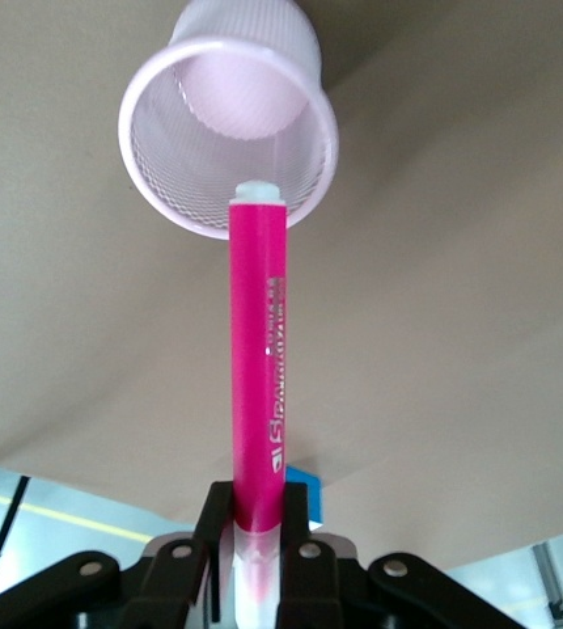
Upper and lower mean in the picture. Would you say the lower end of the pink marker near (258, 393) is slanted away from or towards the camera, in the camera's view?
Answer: Away from the camera.
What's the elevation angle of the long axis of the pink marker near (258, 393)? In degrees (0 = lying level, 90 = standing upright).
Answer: 33°.
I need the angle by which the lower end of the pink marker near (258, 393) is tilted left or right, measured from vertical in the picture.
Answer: 0°.
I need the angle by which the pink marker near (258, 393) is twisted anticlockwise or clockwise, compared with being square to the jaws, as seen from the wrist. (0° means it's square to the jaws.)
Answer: 2° clockwise.
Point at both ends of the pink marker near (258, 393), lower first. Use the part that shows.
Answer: (258, 628) and (259, 182)
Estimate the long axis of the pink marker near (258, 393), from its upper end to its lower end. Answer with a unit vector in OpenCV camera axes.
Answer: x=-0.01, y=0.97, z=0.23
